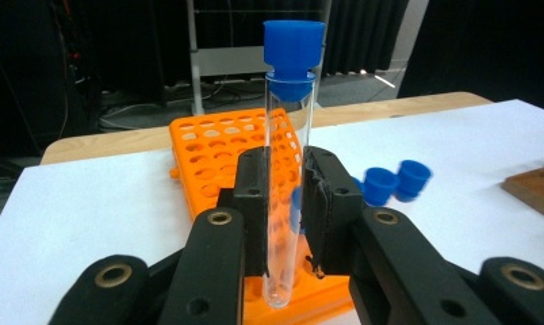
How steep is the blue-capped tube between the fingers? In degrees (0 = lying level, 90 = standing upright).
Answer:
82°
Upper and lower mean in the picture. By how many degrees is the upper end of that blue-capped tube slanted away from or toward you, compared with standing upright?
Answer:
Away by 7°
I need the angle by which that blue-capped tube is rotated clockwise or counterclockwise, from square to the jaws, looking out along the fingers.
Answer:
0°
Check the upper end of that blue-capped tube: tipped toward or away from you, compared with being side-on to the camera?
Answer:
Toward
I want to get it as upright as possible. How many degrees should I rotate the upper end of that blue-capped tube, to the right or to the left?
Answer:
Turn it right by 4°
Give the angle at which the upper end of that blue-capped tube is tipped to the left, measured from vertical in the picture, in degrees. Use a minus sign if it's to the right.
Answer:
-3
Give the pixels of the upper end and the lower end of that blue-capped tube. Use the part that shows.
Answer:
(292, 21) and (278, 307)
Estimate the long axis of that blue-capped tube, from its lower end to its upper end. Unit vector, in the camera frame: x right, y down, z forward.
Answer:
[0.02, -0.88, -0.47]
